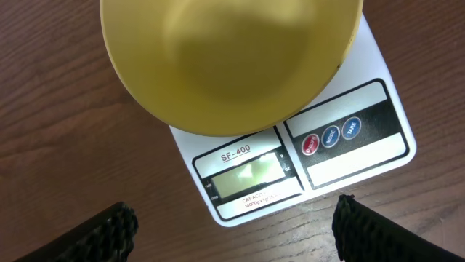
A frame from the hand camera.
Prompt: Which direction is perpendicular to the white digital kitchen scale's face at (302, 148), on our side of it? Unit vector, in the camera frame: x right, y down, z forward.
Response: x=-0.15, y=0.18, z=-0.97

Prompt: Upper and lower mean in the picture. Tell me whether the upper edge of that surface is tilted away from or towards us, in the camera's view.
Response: Towards us.

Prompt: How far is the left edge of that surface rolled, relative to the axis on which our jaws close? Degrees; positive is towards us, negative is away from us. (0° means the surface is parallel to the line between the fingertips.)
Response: -8

